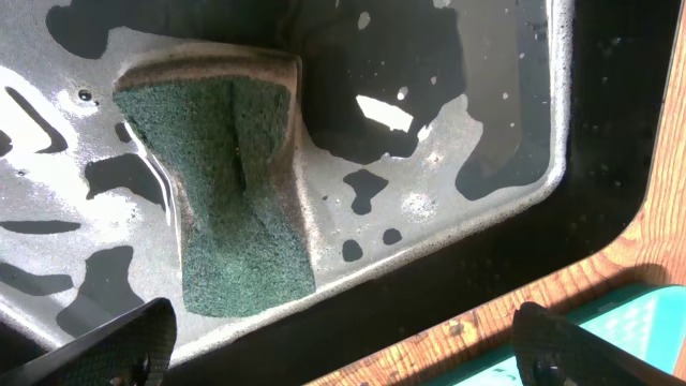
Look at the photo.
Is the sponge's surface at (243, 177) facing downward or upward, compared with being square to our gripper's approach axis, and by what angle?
downward by 4°
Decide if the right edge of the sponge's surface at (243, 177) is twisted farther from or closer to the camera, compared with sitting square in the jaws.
farther from the camera
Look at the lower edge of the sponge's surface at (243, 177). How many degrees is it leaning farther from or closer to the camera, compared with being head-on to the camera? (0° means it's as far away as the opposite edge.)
farther from the camera by 26°
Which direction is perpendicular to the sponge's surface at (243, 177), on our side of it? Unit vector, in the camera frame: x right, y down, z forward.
x=0.33, y=0.47, z=-0.82
